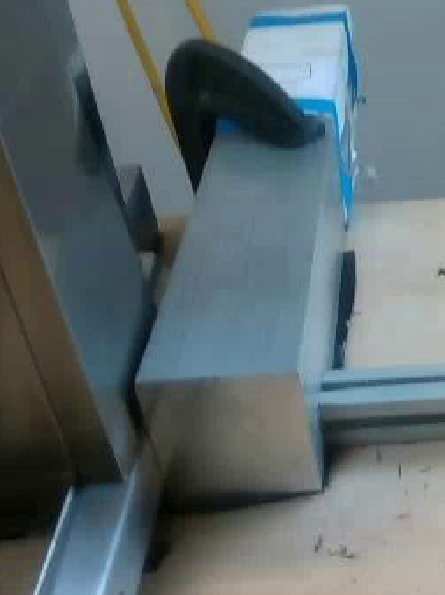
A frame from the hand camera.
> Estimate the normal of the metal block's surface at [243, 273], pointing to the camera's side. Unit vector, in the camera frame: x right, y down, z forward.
[-0.17, -0.85, -0.50]
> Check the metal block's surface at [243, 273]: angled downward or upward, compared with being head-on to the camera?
upward
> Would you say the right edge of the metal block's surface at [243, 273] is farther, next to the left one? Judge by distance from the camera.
no
